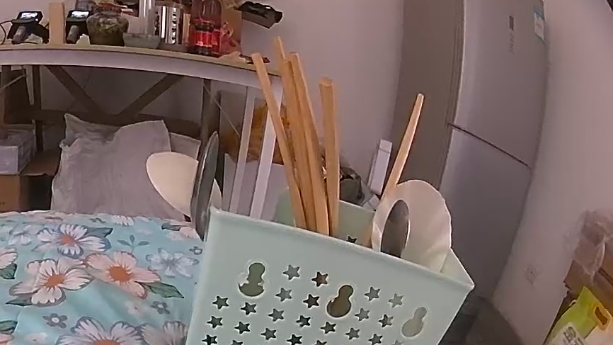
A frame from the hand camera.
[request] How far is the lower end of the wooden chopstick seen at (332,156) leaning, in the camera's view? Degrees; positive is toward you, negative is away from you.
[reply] -39
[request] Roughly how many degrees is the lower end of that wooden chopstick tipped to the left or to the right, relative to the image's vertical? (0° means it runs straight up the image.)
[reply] to the right by 3°
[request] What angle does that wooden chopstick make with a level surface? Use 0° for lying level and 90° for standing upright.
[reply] 59°
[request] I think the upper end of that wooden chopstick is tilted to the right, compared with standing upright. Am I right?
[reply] no
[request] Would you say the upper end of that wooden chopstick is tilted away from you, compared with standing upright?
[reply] no
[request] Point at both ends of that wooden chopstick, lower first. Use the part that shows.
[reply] (333,234) and (325,77)
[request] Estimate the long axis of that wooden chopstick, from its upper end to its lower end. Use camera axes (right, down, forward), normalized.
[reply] x=0.03, y=0.77, z=0.64
